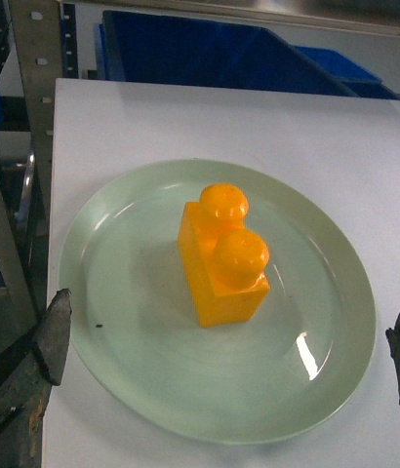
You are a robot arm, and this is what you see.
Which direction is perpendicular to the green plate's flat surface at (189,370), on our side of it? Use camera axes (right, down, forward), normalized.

(0.20, -0.62, -0.76)

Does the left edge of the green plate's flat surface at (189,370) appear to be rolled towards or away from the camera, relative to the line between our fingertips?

Towards.

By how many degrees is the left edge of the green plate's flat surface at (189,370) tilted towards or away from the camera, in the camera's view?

Towards by 11 degrees.

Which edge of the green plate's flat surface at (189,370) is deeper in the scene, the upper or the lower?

Upper.

